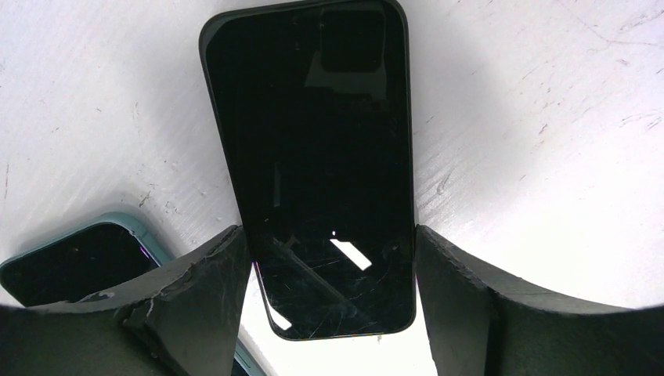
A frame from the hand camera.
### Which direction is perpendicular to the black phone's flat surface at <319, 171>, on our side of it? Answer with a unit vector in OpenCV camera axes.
[0.02, 0.37, -0.93]

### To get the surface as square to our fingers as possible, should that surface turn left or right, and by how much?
Turn it left by 3°.

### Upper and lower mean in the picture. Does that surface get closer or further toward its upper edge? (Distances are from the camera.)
Closer.

